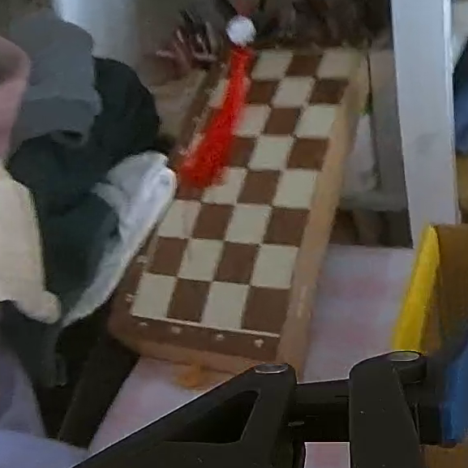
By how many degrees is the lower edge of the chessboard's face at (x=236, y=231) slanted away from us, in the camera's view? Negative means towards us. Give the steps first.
Normal (right, down, forward): x=-0.40, y=-0.50, z=-0.77
Result: -33
